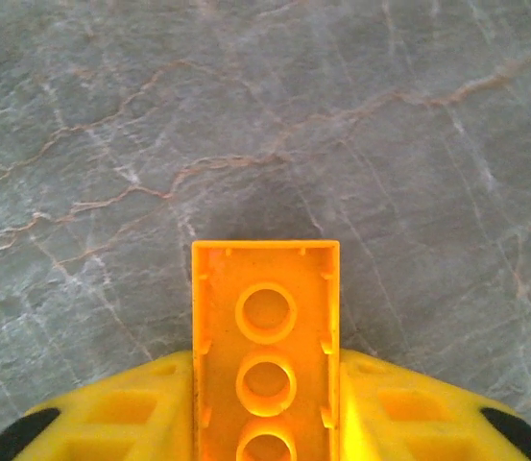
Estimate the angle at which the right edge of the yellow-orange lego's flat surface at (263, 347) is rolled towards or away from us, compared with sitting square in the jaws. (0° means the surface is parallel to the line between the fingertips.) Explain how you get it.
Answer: Normal (right, down, forward): x=0.02, y=0.00, z=-1.00
Line between the fingertips: x=1.00, y=0.00, z=-0.01
Result: away from us by 2°
